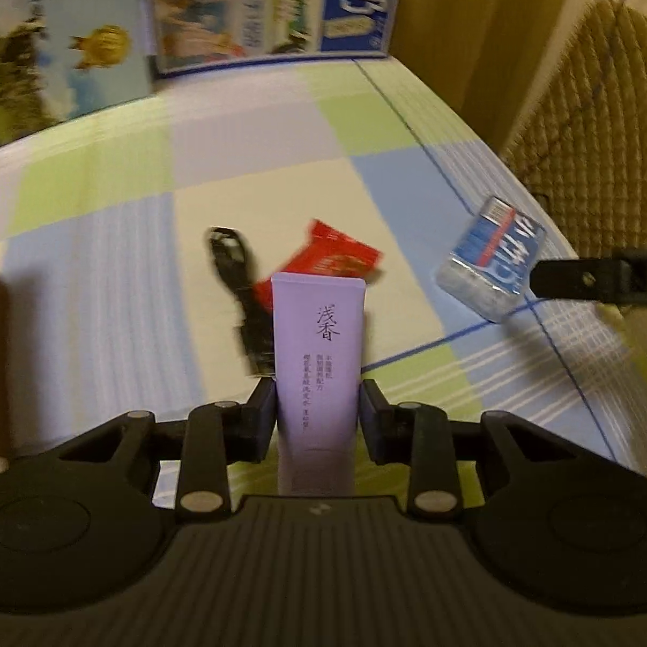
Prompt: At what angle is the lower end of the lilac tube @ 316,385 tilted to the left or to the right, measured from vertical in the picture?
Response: Left by 2 deg

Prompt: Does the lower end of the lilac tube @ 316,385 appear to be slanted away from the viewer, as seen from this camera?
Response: Yes

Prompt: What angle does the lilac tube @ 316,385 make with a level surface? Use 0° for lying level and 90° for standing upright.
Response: 43 deg

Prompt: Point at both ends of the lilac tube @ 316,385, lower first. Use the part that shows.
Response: 312,496 and 320,274

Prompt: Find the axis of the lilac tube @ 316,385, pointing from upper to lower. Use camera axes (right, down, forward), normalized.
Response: x=-0.04, y=0.96, z=0.27

